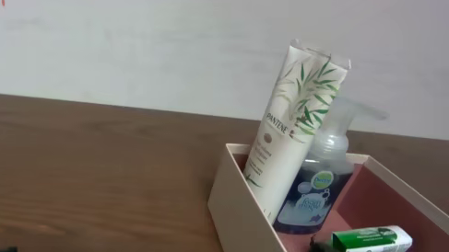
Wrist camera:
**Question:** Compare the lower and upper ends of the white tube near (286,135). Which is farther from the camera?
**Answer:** lower

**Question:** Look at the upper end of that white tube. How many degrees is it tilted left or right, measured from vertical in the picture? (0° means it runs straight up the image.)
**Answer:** 22 deg right

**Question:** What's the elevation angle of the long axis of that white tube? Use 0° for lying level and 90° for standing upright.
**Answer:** 86 deg

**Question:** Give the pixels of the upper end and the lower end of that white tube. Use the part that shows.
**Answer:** (322,45) and (253,215)

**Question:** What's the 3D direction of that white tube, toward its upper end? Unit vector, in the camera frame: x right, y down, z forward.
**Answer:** (0.26, -0.91, -0.33)

